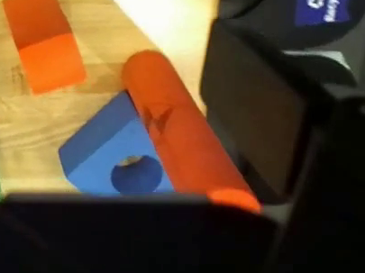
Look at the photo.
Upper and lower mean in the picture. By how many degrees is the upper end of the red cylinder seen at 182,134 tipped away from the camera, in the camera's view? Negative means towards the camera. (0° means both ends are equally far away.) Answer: 51
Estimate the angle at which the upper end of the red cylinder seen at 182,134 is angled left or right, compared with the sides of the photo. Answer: Left by 32 deg
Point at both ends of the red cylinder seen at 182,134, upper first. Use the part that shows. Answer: 132,54 and 236,221
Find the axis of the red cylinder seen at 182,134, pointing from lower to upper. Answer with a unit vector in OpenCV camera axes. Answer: [-0.31, -0.56, 0.77]
